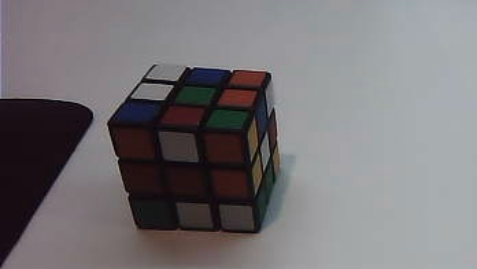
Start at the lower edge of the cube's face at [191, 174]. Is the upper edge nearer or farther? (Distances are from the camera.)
Nearer
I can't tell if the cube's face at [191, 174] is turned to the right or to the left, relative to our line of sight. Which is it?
To the left
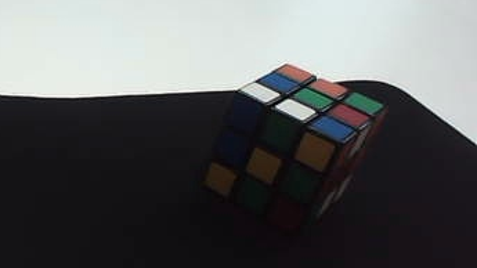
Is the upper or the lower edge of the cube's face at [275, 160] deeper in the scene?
The lower edge
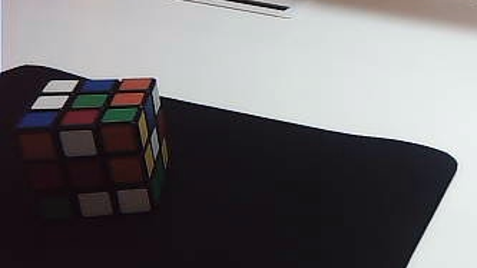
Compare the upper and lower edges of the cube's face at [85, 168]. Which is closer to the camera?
The upper edge
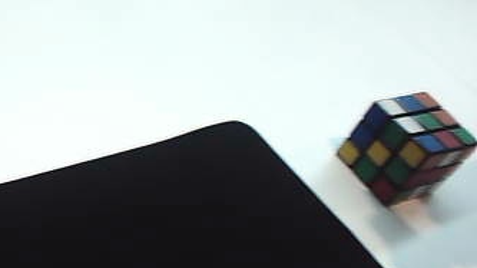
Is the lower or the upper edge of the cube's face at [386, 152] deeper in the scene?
The lower edge
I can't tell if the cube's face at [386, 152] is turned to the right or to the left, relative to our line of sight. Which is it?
To the left
